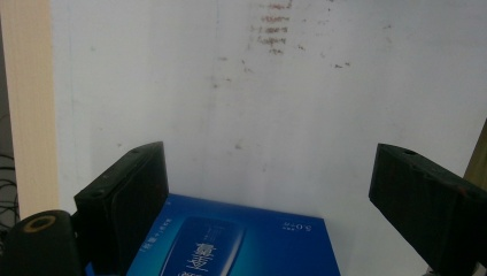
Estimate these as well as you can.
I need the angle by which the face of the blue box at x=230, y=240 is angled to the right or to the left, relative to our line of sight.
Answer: right by 10 degrees
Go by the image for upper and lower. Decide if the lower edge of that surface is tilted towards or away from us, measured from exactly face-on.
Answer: towards
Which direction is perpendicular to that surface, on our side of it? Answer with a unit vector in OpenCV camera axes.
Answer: x=0.12, y=-0.97, z=-0.23
